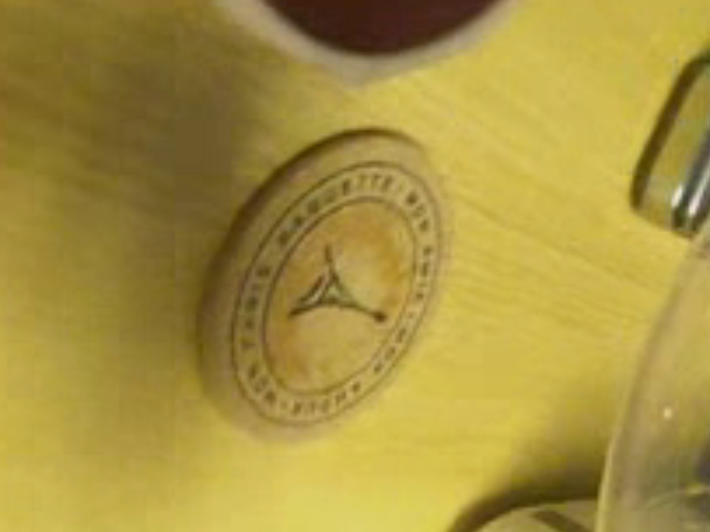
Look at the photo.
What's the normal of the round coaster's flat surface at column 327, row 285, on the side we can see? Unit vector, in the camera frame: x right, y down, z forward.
[0.71, 0.21, -0.67]
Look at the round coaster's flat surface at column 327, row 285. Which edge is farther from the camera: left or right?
right
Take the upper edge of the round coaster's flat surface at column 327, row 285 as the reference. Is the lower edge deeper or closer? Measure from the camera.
deeper
